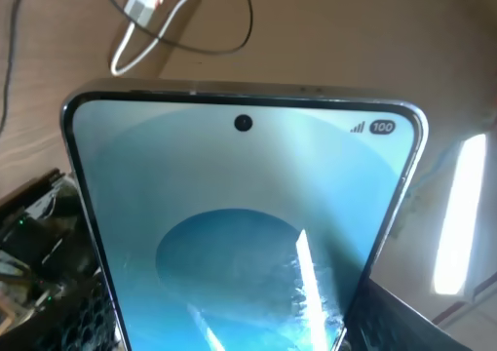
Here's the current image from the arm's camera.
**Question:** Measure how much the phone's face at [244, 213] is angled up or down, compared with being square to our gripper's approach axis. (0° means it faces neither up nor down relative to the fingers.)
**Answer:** Down by 4°

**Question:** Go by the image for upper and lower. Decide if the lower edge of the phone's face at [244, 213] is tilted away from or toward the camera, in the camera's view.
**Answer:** Away

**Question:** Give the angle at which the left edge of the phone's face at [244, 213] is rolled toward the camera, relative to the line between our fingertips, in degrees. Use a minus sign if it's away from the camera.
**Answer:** -1

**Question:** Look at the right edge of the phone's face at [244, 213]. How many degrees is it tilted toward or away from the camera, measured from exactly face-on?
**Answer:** Away by 1°

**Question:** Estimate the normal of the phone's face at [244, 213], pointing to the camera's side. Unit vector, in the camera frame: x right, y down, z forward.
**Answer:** [0.03, 0.50, -0.87]

